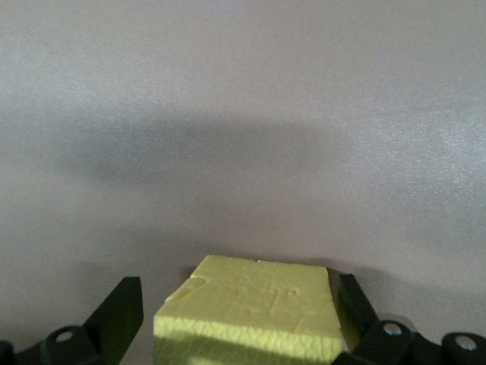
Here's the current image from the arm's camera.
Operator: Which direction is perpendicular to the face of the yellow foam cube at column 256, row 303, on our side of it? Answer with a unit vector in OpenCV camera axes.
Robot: (0.07, -0.99, -0.12)
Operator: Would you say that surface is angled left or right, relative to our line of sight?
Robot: right
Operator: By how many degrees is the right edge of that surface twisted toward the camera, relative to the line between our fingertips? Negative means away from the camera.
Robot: -5
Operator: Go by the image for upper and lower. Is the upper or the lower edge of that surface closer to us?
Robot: lower
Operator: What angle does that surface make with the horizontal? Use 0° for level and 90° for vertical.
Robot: 89 degrees
